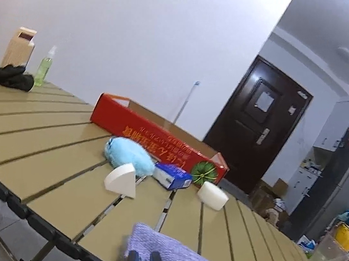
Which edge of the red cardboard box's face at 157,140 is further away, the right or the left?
The left edge
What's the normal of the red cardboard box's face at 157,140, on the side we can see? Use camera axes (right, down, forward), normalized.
[-0.13, 0.09, -0.99]
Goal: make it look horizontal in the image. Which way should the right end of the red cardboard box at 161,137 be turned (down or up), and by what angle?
Turn it 30 deg up
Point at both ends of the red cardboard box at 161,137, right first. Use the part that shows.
224,176 and 96,102
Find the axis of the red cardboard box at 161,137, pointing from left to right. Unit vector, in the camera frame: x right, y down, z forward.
[0.86, 0.51, 0.02]
